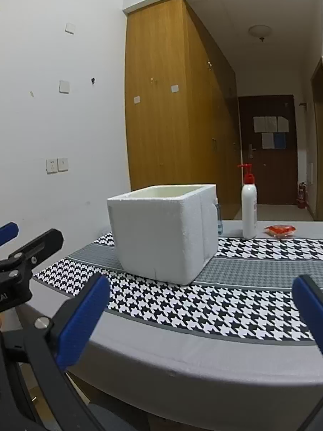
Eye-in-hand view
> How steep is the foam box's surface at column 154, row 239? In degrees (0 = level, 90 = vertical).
89°
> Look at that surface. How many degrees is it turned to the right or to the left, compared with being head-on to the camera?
35° to the left
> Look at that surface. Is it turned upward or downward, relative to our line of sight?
Downward
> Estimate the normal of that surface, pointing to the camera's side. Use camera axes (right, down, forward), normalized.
x=-0.52, y=0.26, z=-0.81
